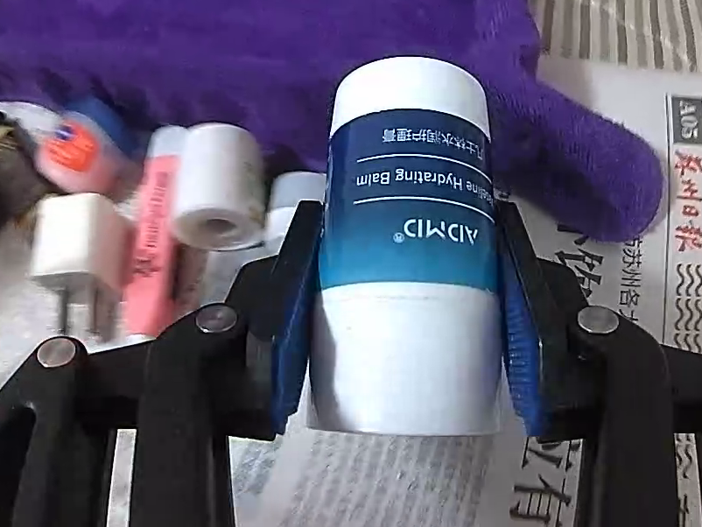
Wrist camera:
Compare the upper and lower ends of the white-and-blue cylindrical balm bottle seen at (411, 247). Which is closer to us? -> Lower
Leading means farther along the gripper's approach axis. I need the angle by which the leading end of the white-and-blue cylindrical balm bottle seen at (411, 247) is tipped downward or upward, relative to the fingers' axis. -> 41 deg up
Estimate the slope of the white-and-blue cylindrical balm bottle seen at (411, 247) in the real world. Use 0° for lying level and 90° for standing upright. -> 7 deg
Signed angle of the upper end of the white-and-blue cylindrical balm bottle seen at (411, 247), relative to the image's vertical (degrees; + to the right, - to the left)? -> 2
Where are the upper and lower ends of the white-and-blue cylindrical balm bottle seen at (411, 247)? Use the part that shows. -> (416, 57) and (406, 435)
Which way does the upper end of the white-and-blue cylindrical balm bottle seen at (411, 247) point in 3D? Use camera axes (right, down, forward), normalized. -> [0.07, -0.97, 0.24]
